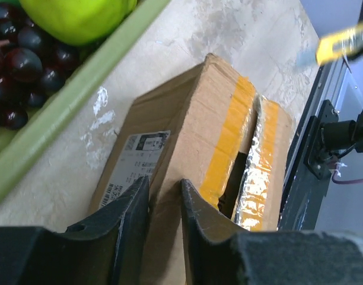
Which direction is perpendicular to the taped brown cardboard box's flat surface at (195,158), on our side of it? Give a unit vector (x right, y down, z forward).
(0.54, -0.14, -0.83)
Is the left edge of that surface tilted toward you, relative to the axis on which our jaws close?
Yes.
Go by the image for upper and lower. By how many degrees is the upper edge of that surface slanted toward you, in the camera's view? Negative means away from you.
-6
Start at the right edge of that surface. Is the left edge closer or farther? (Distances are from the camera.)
Closer.
